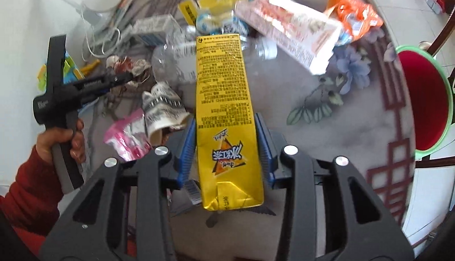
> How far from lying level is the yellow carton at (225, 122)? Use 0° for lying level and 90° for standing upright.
2 degrees
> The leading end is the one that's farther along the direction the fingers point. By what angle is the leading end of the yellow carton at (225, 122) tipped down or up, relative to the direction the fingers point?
44 degrees up
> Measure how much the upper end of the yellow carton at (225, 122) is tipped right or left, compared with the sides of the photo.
5 degrees left
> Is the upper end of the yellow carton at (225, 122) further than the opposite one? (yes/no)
yes
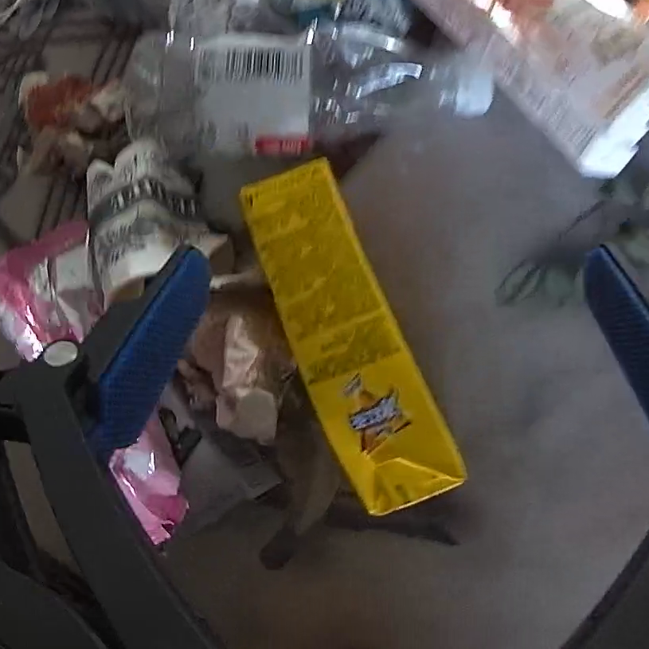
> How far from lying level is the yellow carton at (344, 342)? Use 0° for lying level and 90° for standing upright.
1 degree
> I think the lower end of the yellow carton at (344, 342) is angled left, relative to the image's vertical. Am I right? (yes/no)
no
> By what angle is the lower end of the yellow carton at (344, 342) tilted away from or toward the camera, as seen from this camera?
9 degrees toward
